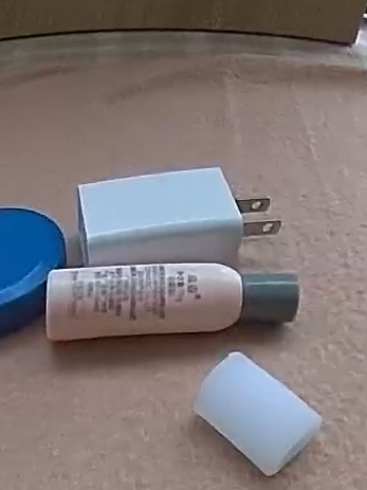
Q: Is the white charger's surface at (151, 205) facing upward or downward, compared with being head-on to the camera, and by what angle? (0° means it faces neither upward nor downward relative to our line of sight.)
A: up by 53°
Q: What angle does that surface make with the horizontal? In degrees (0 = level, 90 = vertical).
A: 1°
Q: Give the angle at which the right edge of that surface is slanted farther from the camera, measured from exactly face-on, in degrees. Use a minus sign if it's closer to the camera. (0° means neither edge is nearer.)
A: 2
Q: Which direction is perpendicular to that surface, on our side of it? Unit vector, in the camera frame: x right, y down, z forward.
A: [0.05, -0.76, -0.65]
